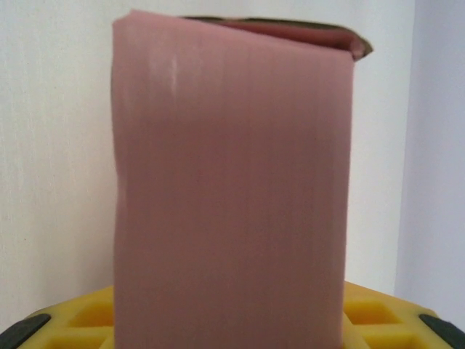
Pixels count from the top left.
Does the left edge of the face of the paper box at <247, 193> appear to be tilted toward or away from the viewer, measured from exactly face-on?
toward the viewer
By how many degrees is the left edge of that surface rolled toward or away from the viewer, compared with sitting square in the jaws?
9 deg toward the viewer
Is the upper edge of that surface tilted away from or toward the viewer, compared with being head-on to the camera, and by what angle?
7 deg toward the viewer
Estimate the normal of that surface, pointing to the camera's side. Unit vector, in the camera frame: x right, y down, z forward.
x=0.15, y=0.06, z=-0.99
